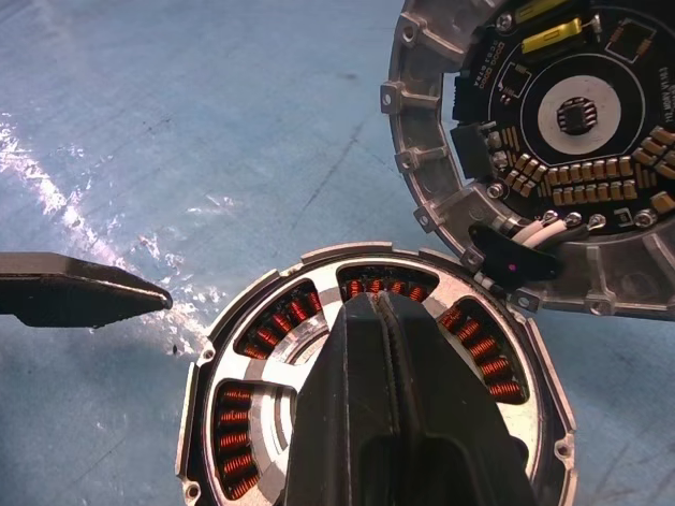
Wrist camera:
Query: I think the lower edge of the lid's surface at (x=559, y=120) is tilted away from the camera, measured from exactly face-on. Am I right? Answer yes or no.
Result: yes
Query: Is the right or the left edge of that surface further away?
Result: the left edge
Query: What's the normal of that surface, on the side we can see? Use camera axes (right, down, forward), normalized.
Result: [-0.68, 0.38, -0.63]
